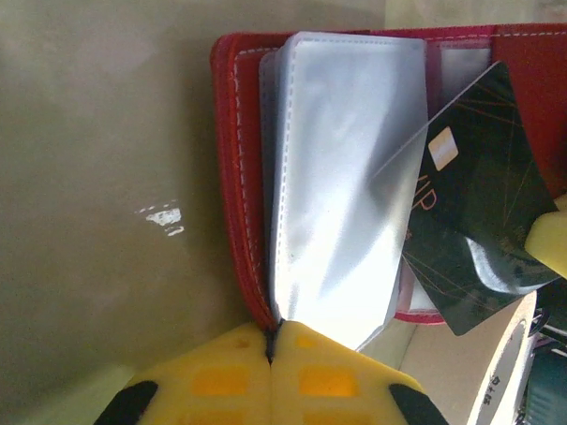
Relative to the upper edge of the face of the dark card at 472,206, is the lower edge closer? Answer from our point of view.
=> No.
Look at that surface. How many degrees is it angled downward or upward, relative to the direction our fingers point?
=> Up by 4 degrees.
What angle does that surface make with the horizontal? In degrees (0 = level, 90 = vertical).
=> 31 degrees.
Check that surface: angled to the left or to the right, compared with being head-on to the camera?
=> Right.
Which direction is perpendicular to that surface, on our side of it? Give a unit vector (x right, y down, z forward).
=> x=0.25, y=0.43, z=-0.87
